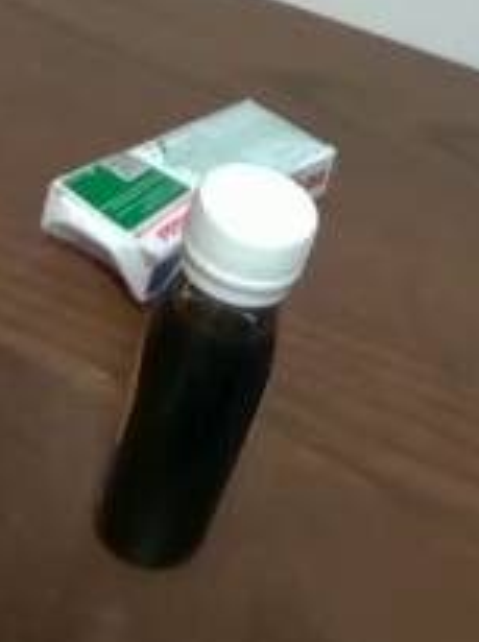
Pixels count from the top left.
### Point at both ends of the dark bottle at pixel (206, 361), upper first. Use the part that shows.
(271, 170) and (137, 565)

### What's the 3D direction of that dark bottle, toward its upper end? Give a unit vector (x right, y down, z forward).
(0.28, -0.79, -0.54)

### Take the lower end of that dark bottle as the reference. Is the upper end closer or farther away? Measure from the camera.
Closer.

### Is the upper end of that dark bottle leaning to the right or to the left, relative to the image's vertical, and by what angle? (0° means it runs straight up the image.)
To the right by 19 degrees.

